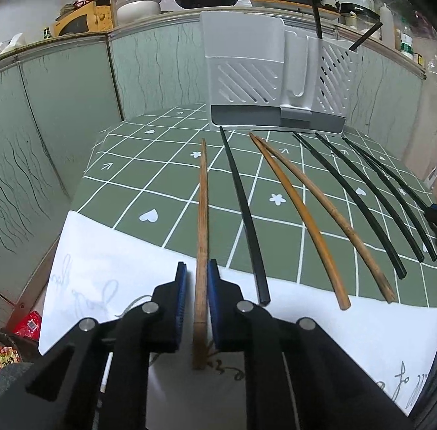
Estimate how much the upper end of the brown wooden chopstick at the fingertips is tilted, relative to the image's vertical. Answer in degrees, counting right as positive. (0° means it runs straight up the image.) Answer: 1
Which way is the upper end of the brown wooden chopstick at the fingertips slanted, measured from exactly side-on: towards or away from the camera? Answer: away from the camera
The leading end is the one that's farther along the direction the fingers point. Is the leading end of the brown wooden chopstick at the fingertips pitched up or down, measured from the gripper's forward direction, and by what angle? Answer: 32° up
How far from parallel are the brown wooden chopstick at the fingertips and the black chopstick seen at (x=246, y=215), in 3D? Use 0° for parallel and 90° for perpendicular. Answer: 3°
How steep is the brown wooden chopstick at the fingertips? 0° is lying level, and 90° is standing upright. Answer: 1°
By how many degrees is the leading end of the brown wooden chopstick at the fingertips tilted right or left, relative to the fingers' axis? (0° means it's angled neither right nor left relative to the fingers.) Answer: 3° right
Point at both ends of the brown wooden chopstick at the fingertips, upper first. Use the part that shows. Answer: (x=204, y=138) and (x=198, y=369)
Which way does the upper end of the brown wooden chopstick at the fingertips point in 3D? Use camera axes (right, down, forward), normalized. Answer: (-0.04, -0.71, 0.70)
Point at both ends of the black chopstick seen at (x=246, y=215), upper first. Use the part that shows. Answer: (x=220, y=127) and (x=265, y=305)
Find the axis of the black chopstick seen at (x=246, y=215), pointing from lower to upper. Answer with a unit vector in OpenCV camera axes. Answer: (-0.09, -0.72, 0.69)
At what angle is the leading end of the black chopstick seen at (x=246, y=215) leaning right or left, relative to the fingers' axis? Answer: 0°
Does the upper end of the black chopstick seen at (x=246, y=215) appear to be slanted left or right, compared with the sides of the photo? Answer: left
